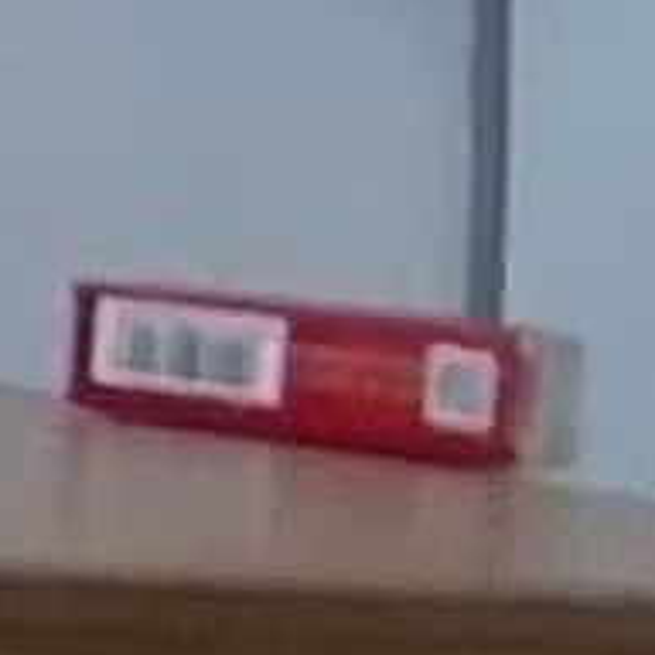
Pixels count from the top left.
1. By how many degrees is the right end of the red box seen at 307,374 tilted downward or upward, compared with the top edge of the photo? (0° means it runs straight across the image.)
8° down.
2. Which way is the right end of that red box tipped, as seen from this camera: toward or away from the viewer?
Toward.
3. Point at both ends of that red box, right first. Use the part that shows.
542,410 and 70,341
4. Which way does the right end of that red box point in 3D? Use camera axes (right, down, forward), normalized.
(0.94, 0.10, -0.31)
